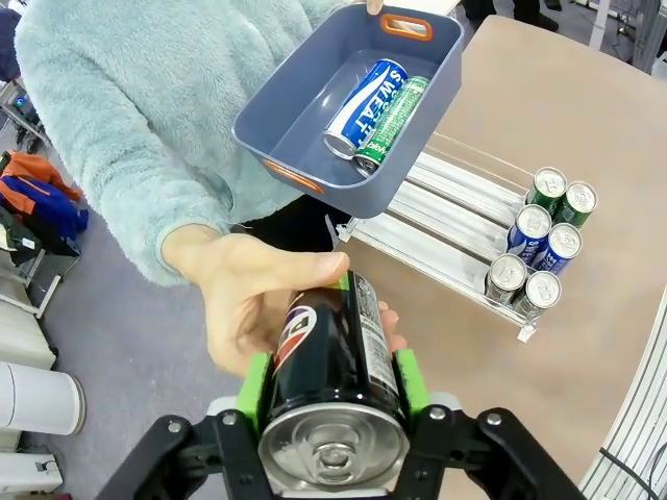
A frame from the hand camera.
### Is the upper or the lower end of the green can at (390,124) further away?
the upper end

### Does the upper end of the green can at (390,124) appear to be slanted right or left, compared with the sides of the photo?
right

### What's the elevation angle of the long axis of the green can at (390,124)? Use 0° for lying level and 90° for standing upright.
2 degrees

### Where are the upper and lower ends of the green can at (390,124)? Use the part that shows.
(422,76) and (358,172)

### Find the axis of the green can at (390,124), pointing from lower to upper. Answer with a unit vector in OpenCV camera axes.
x=0.52, y=-0.83, z=0.21

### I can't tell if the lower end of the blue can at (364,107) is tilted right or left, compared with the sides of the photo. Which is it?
left

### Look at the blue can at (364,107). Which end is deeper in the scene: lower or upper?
the upper end

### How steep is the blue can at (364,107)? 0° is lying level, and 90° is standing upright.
1 degree

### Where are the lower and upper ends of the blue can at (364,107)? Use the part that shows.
(333,152) and (396,62)

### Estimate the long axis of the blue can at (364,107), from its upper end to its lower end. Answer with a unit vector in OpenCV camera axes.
x=-0.52, y=0.84, z=-0.15

